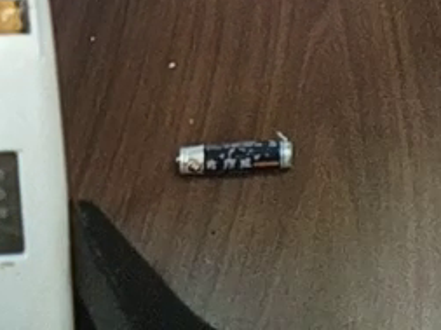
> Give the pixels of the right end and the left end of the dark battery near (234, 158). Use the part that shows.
(292, 152) and (176, 162)
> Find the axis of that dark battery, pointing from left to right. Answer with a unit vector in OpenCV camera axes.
x=1.00, y=-0.04, z=-0.02
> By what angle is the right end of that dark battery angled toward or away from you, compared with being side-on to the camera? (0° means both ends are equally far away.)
0 degrees.
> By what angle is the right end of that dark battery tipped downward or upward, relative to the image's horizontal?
Upward by 5 degrees.
